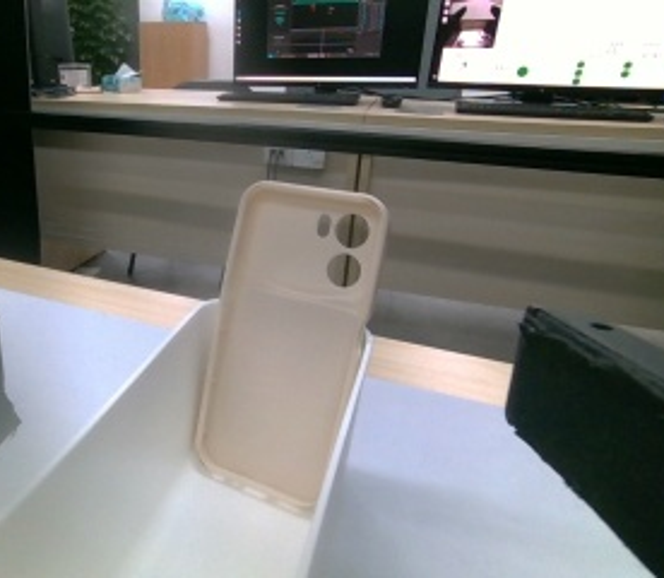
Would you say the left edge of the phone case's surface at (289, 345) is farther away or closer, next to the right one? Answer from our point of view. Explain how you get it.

Normal (right, down, forward): x=-0.20, y=0.04, z=-0.98
Result: Farther away

